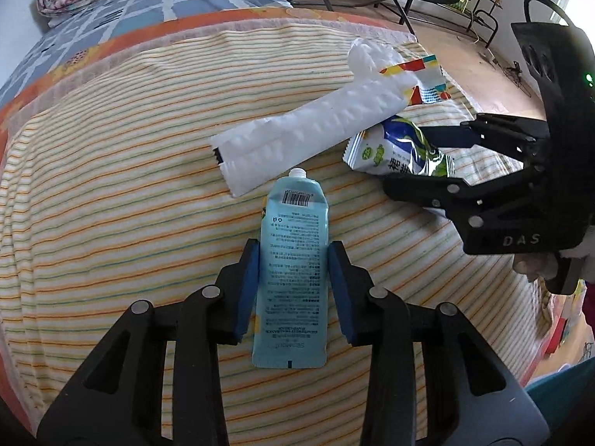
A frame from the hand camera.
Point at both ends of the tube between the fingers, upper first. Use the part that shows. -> (298, 168) and (288, 369)
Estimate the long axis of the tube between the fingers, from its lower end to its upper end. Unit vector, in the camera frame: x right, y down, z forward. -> [0.04, -0.95, 0.30]
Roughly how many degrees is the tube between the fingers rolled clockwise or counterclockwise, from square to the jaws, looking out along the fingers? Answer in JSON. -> {"direction": "CW", "degrees": 4}
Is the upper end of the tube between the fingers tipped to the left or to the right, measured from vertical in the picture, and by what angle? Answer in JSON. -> {"direction": "right", "degrees": 3}
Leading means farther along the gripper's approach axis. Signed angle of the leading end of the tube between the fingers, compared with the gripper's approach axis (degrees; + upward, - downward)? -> 49
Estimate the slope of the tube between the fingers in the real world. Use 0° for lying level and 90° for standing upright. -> 3°.
